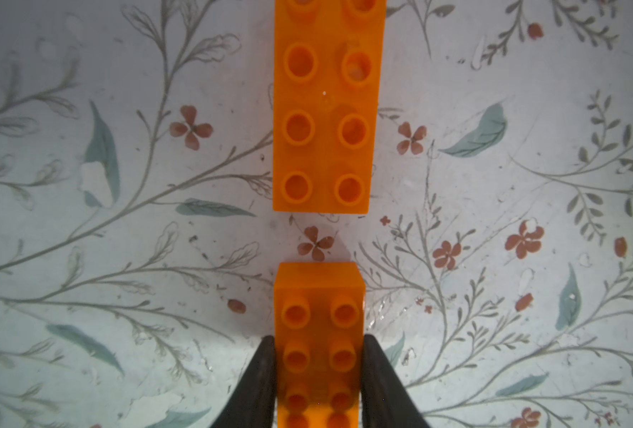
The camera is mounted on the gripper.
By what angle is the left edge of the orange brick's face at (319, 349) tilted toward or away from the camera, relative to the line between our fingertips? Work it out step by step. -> Normal (right, down, forward): (0.02, 0.16, -0.99)
Line between the fingertips: (1.00, 0.00, -0.02)
Result: toward the camera by 2°
